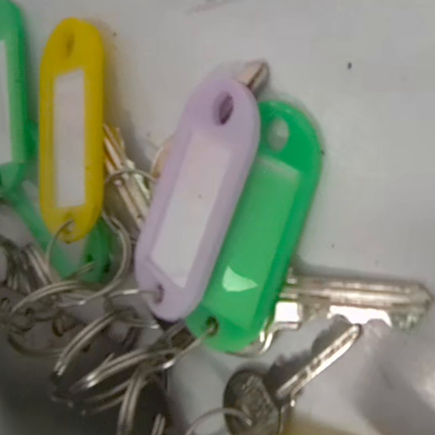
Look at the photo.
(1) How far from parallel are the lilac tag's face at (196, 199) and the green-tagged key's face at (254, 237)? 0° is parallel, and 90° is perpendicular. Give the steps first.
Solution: Normal (right, down, forward): x=-0.65, y=0.10, z=-0.76
Other normal: x=-0.62, y=0.09, z=-0.78
Result: 2 degrees
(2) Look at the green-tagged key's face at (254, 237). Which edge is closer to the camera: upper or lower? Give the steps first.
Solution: Normal (right, down, forward): x=-0.62, y=0.09, z=-0.78
Result: the upper edge
